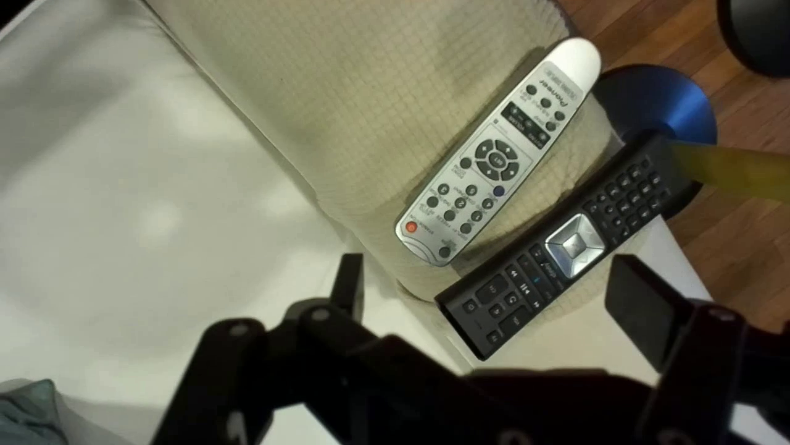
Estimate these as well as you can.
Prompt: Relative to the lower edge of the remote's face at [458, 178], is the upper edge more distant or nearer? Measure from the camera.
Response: Nearer

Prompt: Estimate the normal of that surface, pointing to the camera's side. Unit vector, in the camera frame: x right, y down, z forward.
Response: [0.05, 0.27, -0.96]

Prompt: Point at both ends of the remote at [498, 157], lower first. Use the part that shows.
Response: [413, 253] and [596, 47]

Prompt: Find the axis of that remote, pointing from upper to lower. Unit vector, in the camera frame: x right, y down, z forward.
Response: [-0.65, 0.75, 0.15]

